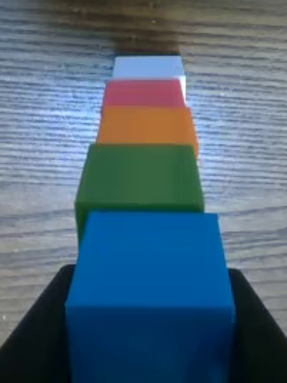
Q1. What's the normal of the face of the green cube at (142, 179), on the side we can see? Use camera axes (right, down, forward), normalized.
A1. (-0.02, -0.79, -0.62)

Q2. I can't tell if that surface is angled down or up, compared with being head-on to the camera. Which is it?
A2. up

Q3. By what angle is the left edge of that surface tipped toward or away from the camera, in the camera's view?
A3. 2° away

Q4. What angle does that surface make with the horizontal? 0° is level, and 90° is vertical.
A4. 83°

